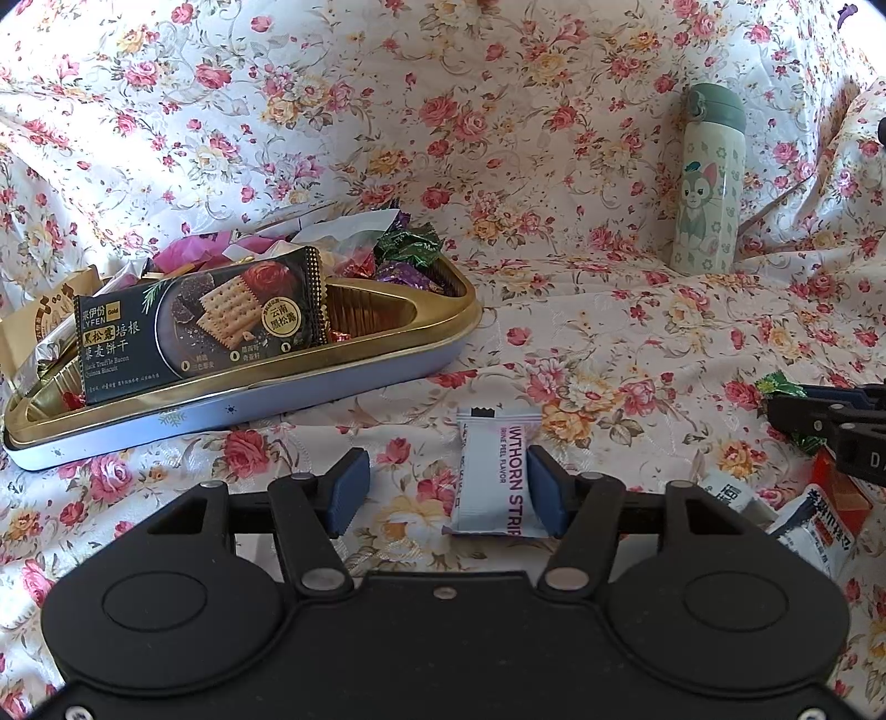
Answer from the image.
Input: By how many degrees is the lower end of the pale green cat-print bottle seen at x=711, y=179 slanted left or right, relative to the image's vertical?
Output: 5 degrees left
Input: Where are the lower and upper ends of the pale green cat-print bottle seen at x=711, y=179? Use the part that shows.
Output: x=698, y=276 and x=715, y=83
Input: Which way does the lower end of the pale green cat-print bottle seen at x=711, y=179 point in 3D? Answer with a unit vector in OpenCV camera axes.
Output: (-0.05, 0.91, 0.40)
